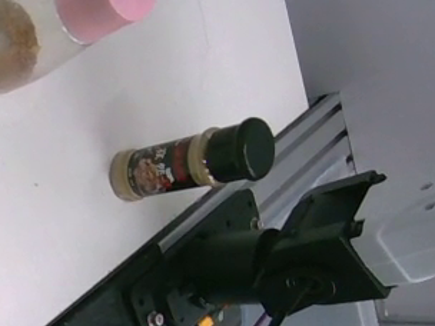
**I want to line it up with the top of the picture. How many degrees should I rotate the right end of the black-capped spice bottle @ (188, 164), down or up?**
turn it 13° down

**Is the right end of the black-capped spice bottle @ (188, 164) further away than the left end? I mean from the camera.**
no

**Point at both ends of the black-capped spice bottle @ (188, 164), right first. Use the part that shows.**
(273, 145) and (110, 181)

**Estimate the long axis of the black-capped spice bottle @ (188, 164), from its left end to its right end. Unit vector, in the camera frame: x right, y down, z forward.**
x=0.86, y=-0.15, z=-0.49

